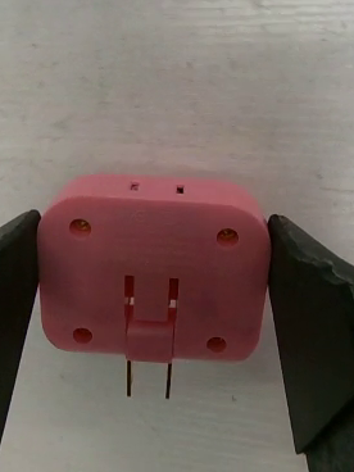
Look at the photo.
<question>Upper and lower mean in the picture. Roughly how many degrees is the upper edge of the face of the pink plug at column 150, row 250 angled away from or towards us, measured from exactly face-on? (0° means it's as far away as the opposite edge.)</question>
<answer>Towards us by 30°</answer>
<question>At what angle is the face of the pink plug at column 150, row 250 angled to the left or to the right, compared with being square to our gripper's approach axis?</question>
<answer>To the left by 3°</answer>
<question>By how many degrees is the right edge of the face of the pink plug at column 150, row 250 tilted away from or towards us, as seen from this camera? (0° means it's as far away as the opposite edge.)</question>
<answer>Towards us by 6°</answer>
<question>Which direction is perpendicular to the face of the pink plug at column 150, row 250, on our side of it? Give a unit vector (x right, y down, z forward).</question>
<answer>(-0.04, 0.48, -0.88)</answer>
